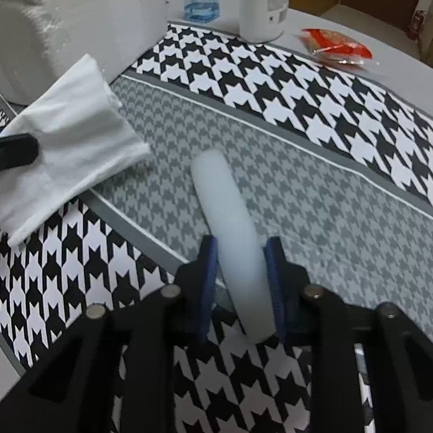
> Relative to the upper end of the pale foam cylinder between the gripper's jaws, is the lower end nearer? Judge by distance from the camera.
Yes
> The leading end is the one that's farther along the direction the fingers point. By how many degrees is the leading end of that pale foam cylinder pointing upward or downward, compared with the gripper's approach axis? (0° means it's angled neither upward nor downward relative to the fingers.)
44° upward
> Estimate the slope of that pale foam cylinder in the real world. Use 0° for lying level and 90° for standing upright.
2°
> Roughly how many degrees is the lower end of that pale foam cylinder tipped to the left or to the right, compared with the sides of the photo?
17° to the right
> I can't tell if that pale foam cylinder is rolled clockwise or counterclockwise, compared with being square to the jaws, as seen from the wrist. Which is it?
Counterclockwise
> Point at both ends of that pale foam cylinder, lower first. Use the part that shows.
(267,339) and (207,150)
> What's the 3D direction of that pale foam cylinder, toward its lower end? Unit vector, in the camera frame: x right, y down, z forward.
x=0.25, y=0.88, z=-0.40
